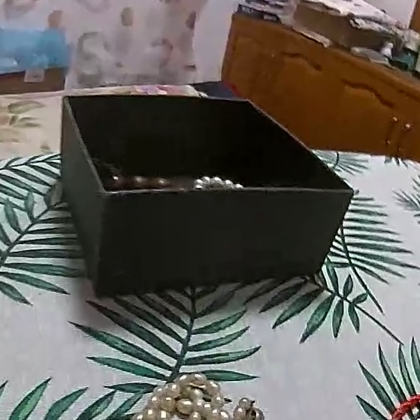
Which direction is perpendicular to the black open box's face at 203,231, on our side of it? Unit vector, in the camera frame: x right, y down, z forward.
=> x=0.34, y=0.56, z=-0.76
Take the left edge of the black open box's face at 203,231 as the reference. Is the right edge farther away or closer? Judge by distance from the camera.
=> farther away
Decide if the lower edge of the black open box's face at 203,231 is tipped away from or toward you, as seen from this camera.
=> away from me
